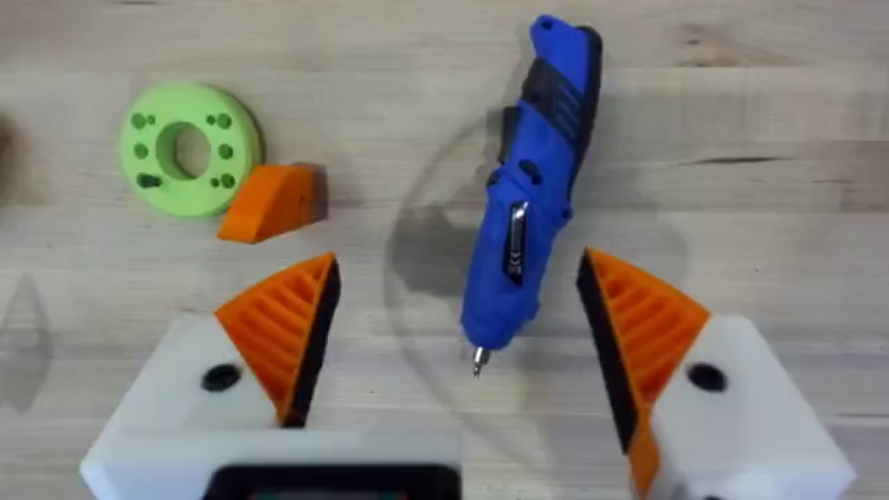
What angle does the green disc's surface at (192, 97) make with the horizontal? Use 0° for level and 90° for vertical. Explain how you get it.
Normal (right, down, forward): x=-0.09, y=0.17, z=-0.98
Up: x=-0.08, y=0.16, z=-0.98
Result: 1 degree
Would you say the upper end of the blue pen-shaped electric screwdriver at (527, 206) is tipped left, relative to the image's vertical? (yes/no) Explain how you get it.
Ends: upper (582, 23); lower (475, 376)
Result: no
